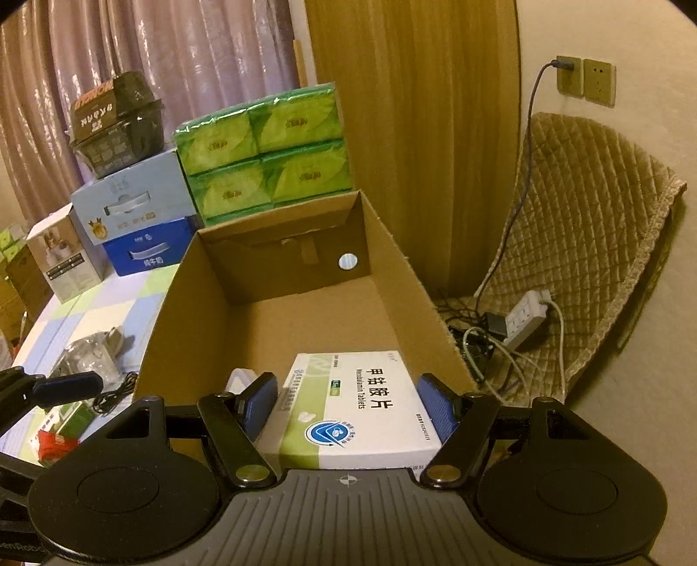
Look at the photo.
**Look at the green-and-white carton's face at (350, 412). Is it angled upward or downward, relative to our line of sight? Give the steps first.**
Normal (right, down, forward): [-0.06, -0.94, -0.33]
Result: upward

